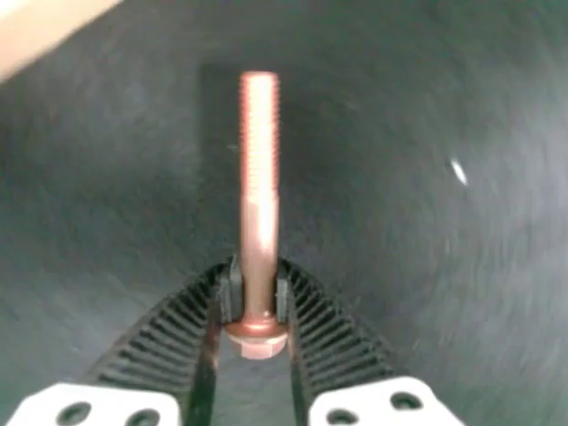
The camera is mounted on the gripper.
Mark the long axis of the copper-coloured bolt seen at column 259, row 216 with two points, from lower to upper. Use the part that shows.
column 259, row 358 and column 258, row 72
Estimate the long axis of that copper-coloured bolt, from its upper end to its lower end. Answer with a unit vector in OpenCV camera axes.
x=-0.01, y=0.98, z=0.17
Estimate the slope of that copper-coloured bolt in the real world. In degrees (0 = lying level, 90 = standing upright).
13 deg
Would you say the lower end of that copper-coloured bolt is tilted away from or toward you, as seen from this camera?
away from me
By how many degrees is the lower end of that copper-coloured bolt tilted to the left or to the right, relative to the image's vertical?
0 deg
